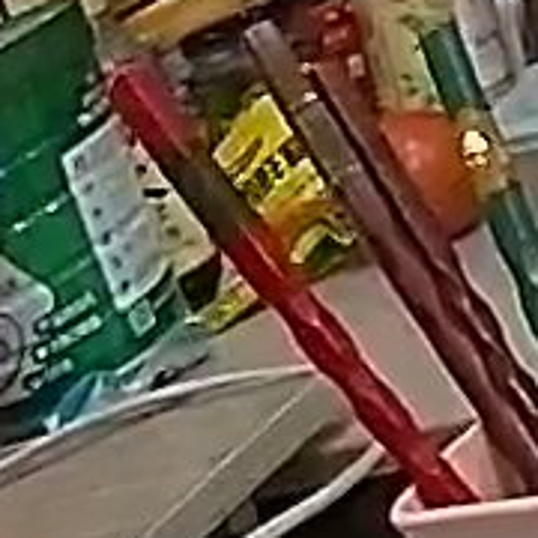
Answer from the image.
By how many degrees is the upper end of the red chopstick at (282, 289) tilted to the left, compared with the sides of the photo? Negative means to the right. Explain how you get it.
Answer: Ends: upper (113, 63); lower (460, 514)
Result: 38
